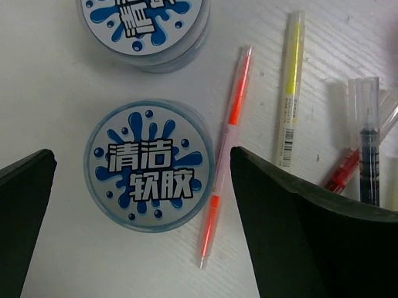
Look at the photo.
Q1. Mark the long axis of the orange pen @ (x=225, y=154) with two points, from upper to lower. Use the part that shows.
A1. (x=248, y=46) and (x=200, y=268)

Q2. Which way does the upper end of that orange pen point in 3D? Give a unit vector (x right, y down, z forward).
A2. [0.20, -0.96, -0.17]

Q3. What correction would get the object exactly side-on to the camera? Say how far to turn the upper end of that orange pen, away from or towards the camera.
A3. turn it away from the camera by 11°

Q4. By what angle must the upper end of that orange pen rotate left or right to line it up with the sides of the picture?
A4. turn it left by 12°

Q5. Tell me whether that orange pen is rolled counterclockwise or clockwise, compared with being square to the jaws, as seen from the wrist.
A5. clockwise

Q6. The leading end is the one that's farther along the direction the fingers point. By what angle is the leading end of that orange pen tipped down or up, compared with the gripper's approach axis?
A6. up by 45°

